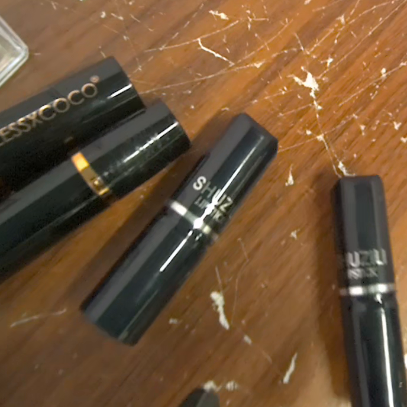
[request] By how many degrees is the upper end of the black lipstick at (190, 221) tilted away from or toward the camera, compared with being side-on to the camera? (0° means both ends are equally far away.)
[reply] 2° away
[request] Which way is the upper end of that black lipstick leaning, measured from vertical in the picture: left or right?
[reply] right
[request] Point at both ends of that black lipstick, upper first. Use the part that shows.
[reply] (262, 126) and (106, 333)
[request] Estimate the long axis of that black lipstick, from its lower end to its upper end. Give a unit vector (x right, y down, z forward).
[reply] (0.61, -0.79, 0.08)
